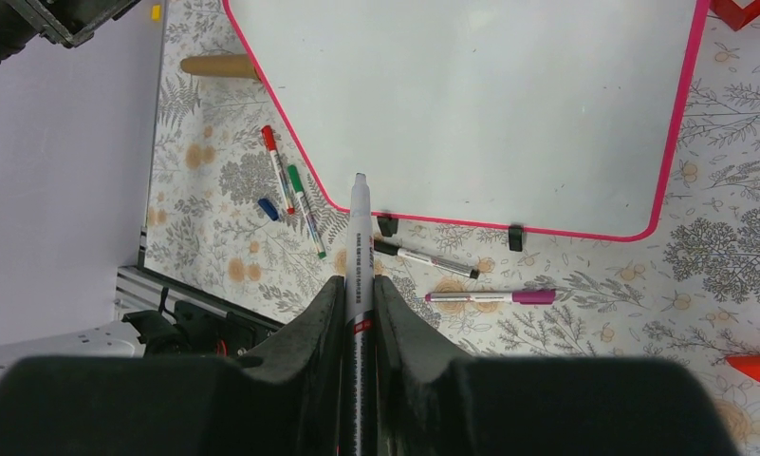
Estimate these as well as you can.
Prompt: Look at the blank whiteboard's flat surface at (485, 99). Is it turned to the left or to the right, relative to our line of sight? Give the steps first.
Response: Normal (right, down, forward): (-0.39, 0.74, -0.55)
Result: Left

